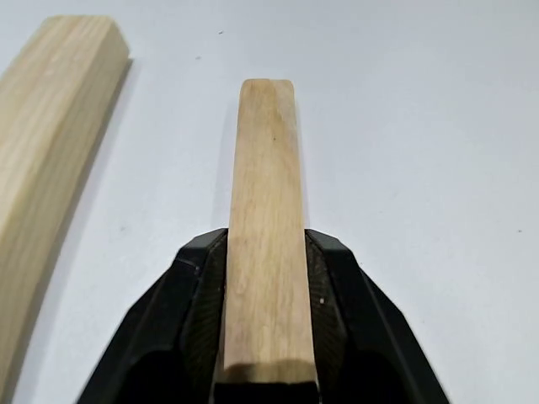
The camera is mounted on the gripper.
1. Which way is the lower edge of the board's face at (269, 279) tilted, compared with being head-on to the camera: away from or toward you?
toward
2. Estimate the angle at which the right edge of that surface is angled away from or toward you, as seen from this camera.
0°
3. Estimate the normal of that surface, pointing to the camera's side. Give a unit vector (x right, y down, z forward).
x=0.00, y=-0.53, z=-0.85
